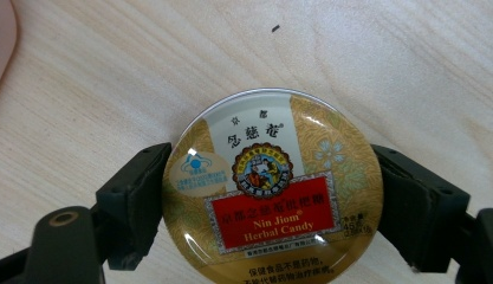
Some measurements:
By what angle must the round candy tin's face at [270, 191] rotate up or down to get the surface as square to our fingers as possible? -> Turn it 6° down.
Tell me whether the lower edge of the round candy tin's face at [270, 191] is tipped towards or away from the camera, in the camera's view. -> Away.
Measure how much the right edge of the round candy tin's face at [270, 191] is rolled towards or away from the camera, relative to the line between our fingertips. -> 1° towards.
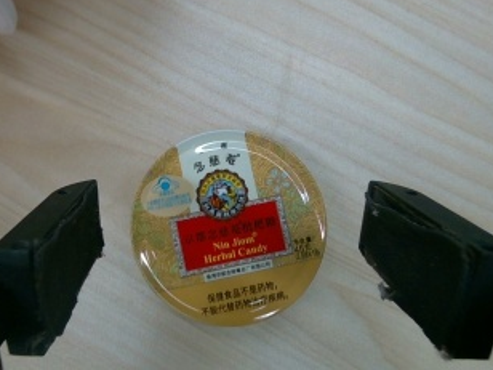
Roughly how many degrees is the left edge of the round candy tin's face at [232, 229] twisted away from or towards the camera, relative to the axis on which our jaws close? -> 1° away.
